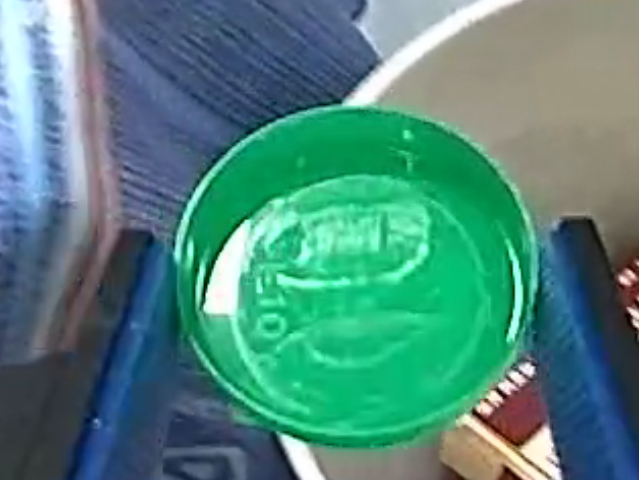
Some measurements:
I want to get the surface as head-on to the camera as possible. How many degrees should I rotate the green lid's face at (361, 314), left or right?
Turn it 8° right

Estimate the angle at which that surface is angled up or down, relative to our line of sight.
31° up

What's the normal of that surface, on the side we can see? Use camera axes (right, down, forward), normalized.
(-0.15, -0.57, -0.81)

